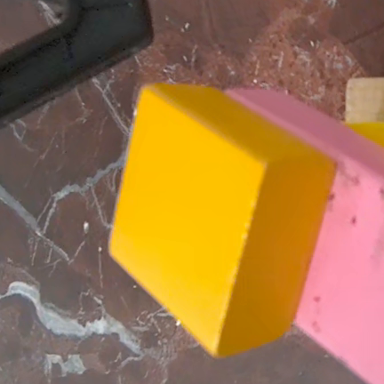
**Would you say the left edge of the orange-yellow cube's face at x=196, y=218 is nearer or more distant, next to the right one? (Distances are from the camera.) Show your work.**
Normal (right, down, forward): (-0.81, 0.06, -0.58)
Result: more distant

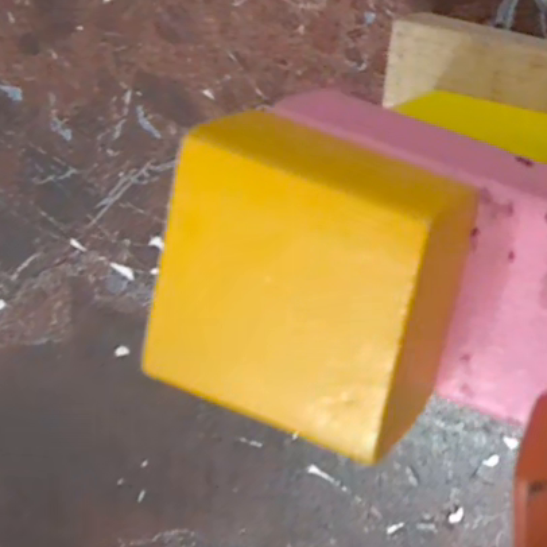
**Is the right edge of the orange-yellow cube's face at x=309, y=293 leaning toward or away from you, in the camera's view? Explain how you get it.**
Normal (right, down, forward): (-0.54, 0.28, -0.80)
Result: toward me

